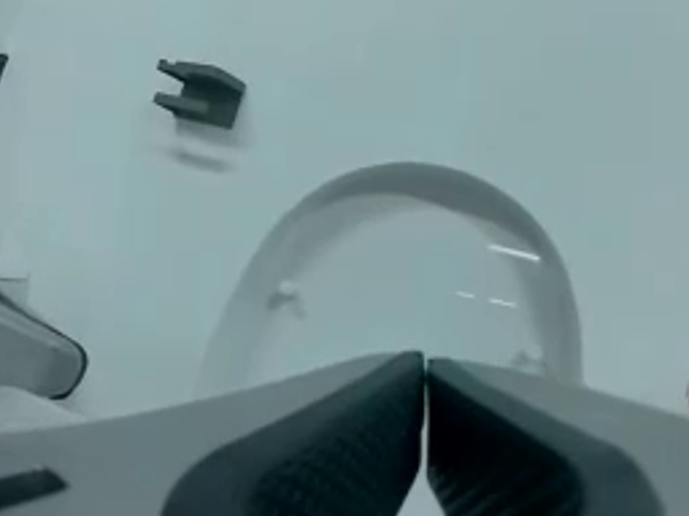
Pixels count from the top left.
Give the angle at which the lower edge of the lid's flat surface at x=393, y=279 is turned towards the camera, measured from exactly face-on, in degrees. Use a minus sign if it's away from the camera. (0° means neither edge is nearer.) 4
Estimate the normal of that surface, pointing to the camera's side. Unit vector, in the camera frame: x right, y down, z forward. x=-0.24, y=-0.12, z=-0.96
